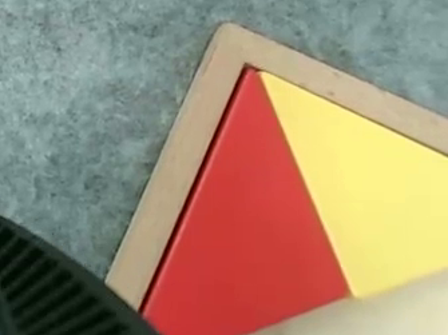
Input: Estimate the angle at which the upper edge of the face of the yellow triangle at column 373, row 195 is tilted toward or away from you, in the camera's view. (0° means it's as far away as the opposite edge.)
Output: Away from me by 7 degrees.
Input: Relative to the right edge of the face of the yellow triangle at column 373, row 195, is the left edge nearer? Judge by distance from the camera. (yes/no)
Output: Yes.
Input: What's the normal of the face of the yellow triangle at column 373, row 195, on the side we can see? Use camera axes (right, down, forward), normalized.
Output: [0.33, -0.14, -0.93]
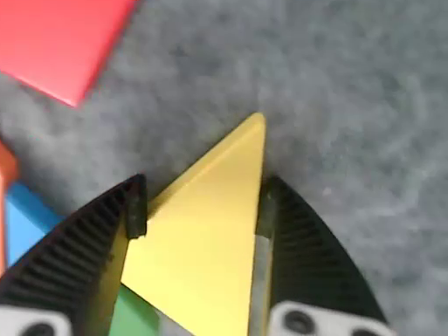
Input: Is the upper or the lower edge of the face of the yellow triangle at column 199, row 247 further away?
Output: The lower edge.
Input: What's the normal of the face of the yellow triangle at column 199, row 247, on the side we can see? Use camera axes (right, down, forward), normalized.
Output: [0.04, 0.51, -0.86]
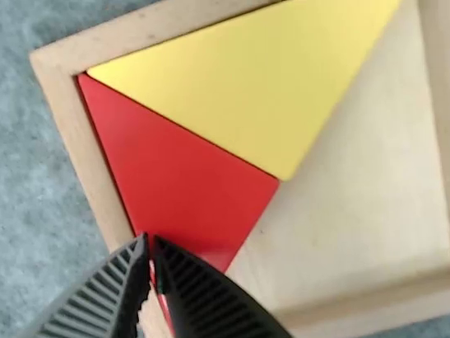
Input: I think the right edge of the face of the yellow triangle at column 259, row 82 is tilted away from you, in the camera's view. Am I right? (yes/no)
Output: Yes.
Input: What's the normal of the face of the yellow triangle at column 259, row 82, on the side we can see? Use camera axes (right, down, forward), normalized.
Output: [0.08, 0.19, -0.98]
